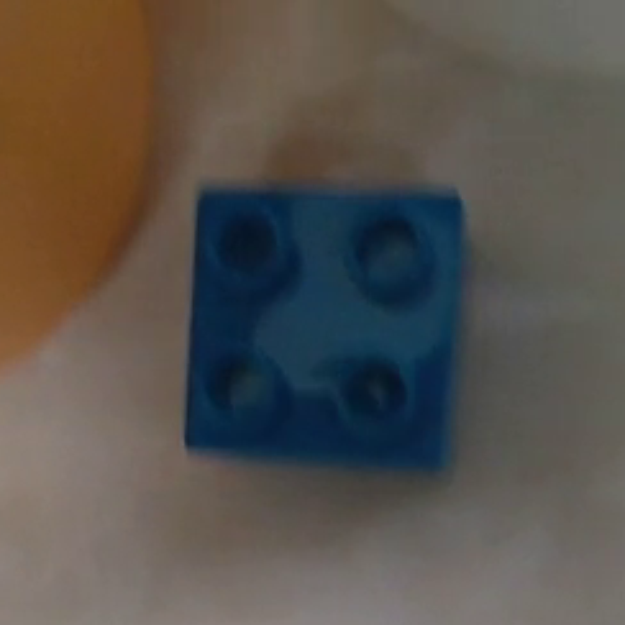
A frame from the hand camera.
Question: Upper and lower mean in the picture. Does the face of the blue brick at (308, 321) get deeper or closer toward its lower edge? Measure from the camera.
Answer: Closer

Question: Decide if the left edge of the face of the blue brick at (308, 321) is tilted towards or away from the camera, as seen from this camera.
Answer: Away

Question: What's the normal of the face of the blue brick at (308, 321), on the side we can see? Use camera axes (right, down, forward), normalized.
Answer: (-0.18, -0.17, -0.97)

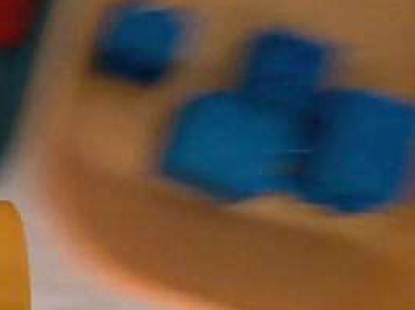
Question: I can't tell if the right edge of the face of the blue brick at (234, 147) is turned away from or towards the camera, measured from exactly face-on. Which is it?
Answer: Away

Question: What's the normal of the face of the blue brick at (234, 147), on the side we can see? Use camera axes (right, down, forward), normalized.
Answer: (0.31, -0.19, -0.93)

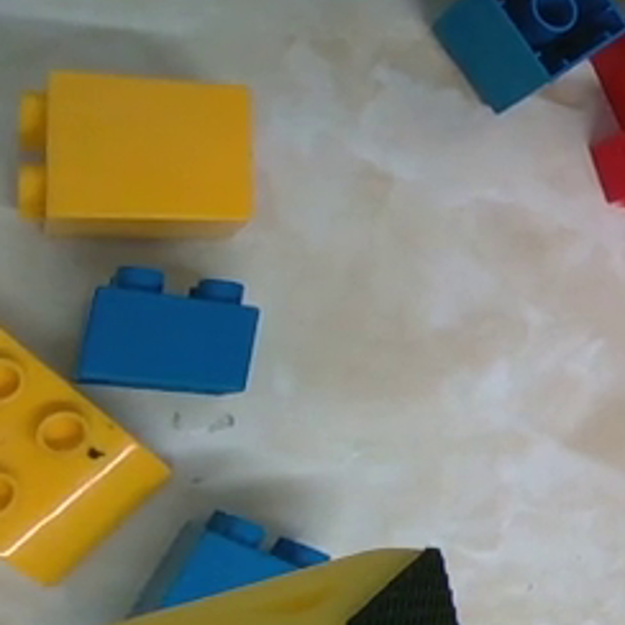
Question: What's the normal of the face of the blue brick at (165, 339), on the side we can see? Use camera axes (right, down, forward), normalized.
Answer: (0.21, -0.10, -0.97)

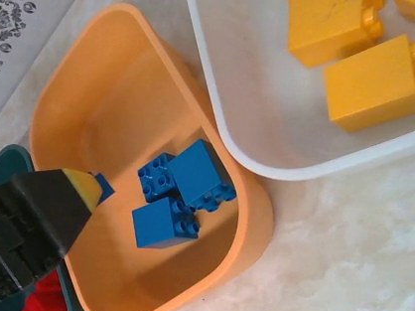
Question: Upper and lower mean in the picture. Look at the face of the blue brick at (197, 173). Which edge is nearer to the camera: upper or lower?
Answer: Lower

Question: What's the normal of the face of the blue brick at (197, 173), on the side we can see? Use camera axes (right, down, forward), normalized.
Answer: (-0.51, -0.24, -0.83)

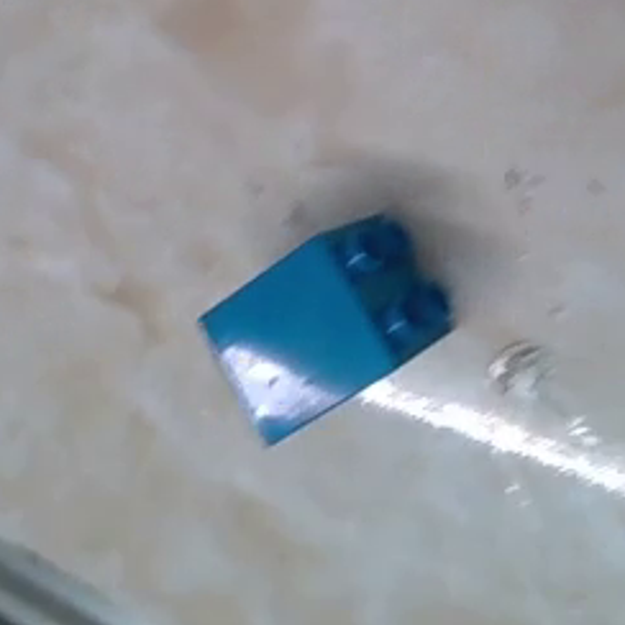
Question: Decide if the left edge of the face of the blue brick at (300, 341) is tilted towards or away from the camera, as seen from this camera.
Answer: Away

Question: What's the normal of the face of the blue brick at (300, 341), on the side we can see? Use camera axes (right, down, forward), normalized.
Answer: (-0.48, 0.22, -0.85)

